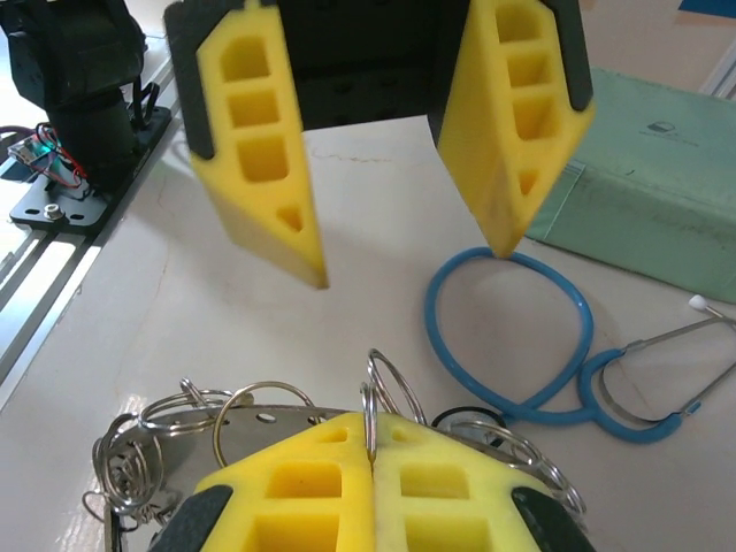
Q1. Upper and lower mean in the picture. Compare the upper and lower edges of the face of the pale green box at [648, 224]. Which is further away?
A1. the lower edge

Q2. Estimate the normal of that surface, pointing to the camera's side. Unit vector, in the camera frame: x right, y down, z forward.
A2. (-0.33, 0.62, -0.71)

